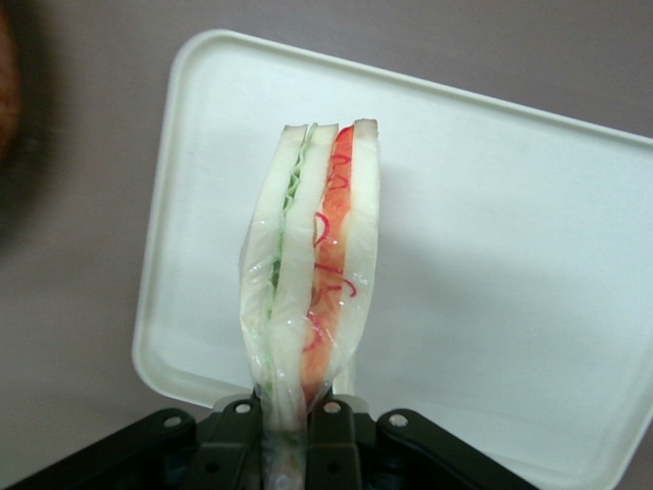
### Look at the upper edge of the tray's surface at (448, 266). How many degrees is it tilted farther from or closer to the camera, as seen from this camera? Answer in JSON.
{"direction": "closer", "degrees": 15}

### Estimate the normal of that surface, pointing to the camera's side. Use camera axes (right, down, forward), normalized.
x=-0.10, y=0.21, z=-0.97

